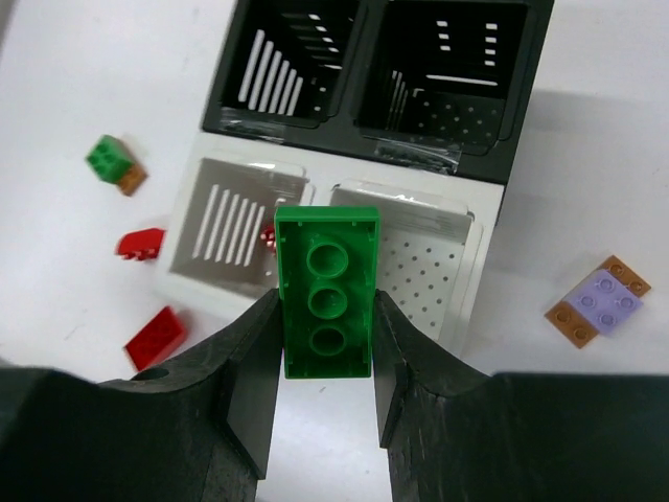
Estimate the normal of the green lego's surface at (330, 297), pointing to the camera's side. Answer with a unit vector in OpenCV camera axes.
x=0.04, y=0.39, z=-0.92

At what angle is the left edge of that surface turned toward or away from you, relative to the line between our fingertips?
Toward me by 4 degrees.

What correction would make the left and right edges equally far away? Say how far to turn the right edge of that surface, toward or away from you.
Turn it toward me by 2 degrees.

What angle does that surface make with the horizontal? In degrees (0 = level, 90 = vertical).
36 degrees.

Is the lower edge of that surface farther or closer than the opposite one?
Farther.

